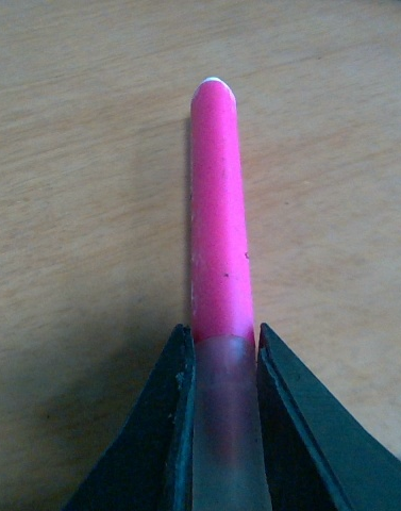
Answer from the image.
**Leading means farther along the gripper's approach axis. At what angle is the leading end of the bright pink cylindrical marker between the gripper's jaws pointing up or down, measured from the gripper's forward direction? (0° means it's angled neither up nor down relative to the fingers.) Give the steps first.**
Ends: upper (x=214, y=77); lower (x=221, y=342)
Axis, lower to upper (right, down, forward): [0.00, -0.84, 0.54]
Fingers: [-0.05, -0.49, 0.87]
Result: Up by 28°.

